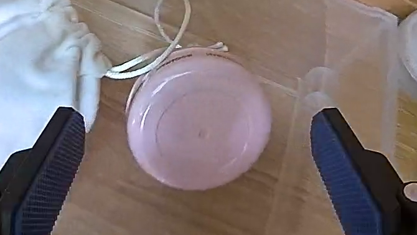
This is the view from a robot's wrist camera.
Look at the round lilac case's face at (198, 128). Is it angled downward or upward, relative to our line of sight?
downward
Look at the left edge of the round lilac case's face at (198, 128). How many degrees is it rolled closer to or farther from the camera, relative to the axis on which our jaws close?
closer to the camera by 6°
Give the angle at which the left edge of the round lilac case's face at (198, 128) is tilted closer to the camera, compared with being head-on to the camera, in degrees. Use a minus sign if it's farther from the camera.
7
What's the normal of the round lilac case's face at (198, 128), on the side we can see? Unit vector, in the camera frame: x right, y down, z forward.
x=0.13, y=0.36, z=-0.92
